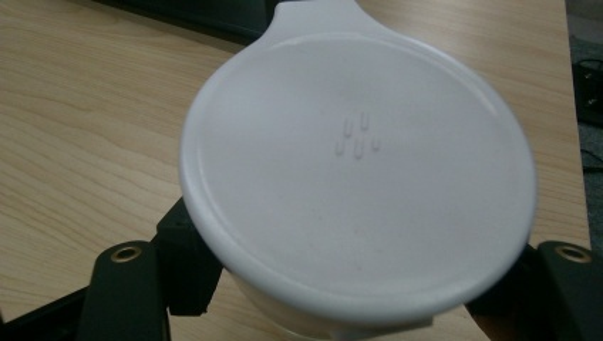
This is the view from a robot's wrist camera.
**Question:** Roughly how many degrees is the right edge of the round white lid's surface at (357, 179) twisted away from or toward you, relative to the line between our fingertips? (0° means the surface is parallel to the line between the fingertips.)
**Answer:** Away by 1 deg

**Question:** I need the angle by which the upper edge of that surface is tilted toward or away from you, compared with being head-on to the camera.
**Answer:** Away by 27 deg

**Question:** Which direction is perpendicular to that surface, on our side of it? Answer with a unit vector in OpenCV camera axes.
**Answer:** [0.03, -0.47, -0.88]

